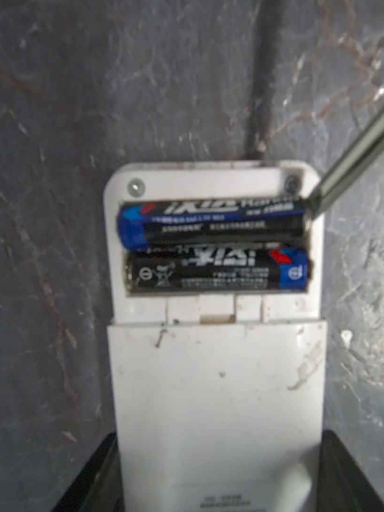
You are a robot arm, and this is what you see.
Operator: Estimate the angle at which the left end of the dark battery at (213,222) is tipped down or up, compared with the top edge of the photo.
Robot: Down by 3°
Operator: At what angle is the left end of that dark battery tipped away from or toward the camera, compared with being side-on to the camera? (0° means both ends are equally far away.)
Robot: Away by 6°
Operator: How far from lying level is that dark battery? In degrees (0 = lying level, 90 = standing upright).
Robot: 1°
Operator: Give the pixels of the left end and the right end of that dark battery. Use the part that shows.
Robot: (117,226) and (309,218)
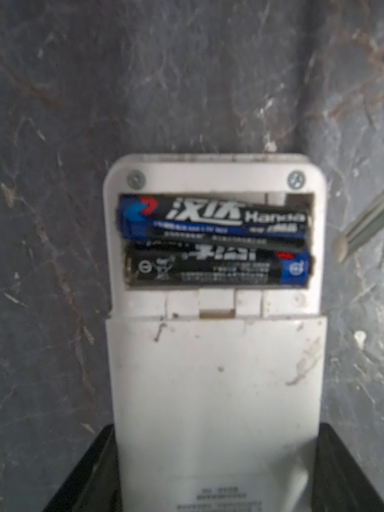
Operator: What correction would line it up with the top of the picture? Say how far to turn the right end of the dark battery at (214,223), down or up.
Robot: Turn it up by 7°
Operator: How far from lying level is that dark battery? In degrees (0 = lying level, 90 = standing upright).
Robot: 8°
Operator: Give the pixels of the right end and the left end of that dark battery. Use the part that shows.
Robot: (309,234) and (117,211)
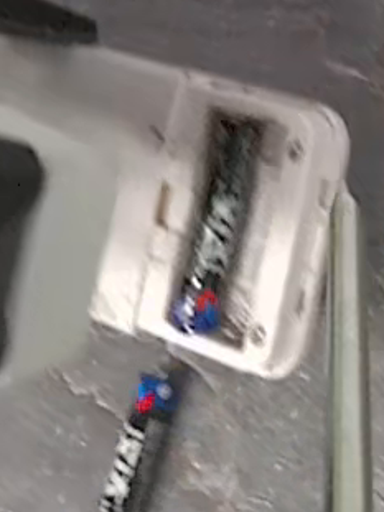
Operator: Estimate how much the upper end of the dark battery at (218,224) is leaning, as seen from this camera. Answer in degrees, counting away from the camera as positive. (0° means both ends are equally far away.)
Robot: -6
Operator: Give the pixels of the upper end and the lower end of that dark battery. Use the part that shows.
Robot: (244,117) and (191,334)
